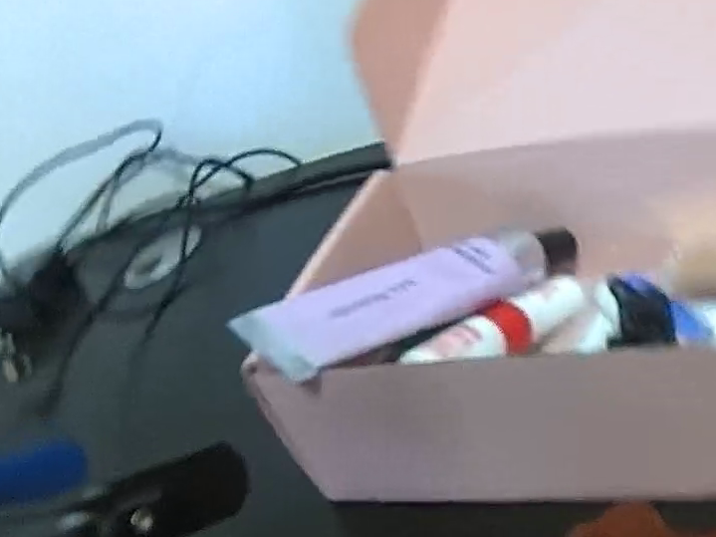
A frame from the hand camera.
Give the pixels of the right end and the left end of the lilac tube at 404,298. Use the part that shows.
573,243 and 239,362
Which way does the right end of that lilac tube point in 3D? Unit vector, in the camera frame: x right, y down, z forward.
[0.85, -0.25, 0.46]
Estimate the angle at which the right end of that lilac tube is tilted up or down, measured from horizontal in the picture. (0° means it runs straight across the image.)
Up by 20 deg
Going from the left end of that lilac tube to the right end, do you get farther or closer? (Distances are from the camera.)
Farther
